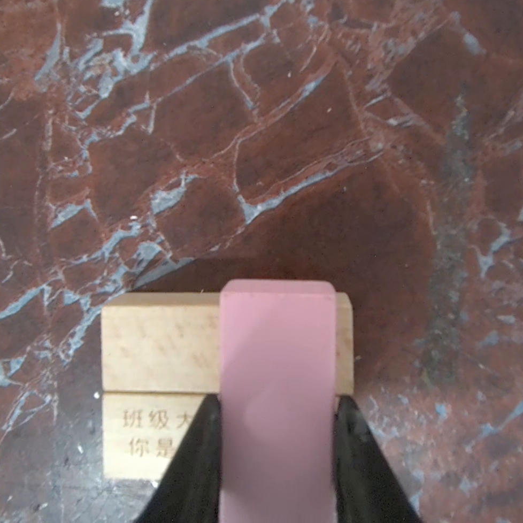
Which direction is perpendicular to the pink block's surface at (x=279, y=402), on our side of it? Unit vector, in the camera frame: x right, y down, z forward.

(-0.09, 0.15, -0.99)

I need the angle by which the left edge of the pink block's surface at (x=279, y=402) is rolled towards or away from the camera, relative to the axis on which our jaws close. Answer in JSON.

{"direction": "away", "degrees": 4}

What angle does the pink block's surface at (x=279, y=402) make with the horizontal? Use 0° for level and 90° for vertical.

1 deg.

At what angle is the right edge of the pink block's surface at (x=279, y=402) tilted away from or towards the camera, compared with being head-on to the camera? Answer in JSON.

{"direction": "towards", "degrees": 3}

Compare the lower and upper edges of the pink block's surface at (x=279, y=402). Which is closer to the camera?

Upper.

